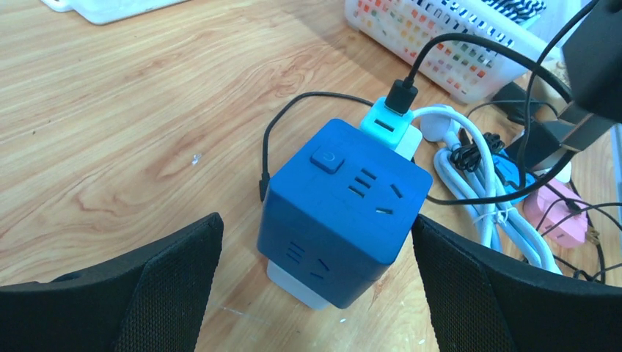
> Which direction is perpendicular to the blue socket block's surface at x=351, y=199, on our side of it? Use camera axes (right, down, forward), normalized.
x=0.19, y=-0.57, z=-0.80
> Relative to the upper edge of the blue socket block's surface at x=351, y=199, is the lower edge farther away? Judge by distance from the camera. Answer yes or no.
No
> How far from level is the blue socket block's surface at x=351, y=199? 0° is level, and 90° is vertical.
7 degrees
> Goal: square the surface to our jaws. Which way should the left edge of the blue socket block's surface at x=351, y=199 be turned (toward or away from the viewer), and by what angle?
Turn it away from the viewer by 11 degrees
